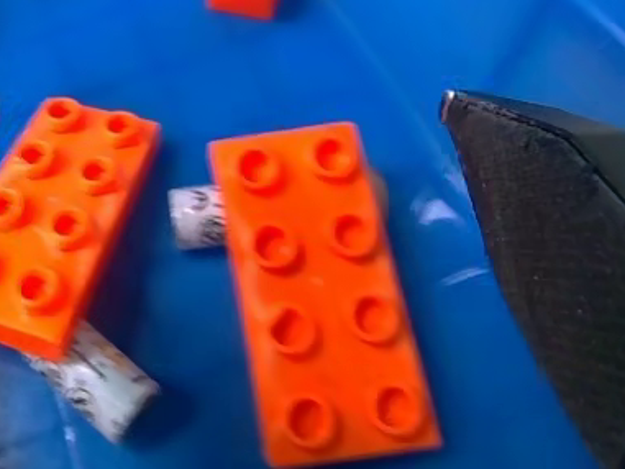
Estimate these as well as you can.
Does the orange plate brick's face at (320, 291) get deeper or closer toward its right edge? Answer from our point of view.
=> Deeper.
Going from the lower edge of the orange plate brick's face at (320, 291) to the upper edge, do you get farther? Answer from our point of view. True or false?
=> True.
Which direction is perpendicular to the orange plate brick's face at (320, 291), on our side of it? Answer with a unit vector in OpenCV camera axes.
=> (0.16, -0.34, -0.93)
